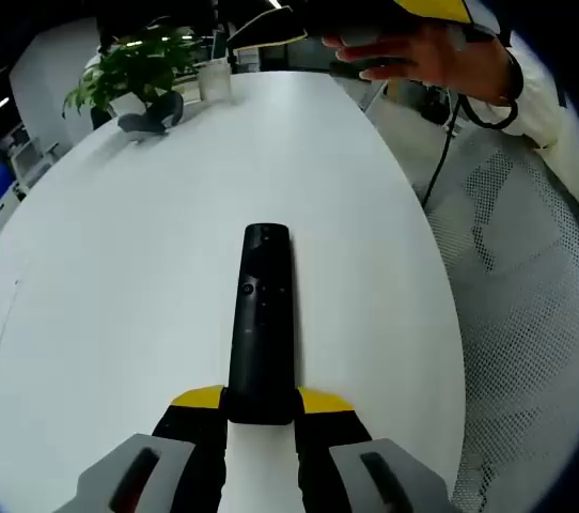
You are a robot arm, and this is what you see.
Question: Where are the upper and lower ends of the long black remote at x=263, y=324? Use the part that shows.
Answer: x=263, y=223 and x=262, y=424

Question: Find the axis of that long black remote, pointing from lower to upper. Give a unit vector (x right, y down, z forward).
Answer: (-0.06, -0.82, 0.57)

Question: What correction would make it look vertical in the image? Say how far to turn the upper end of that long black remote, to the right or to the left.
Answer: 0°

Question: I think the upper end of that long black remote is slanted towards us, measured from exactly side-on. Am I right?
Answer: no

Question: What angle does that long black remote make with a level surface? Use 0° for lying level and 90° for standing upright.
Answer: 2°

